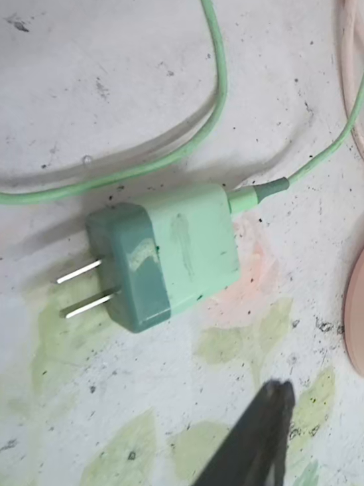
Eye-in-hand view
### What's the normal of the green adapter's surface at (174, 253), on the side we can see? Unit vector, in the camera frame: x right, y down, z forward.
(0.45, 0.14, -0.88)

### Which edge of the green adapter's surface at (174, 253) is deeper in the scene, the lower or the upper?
the lower edge

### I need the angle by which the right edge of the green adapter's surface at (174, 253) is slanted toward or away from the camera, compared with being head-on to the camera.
away from the camera by 26°

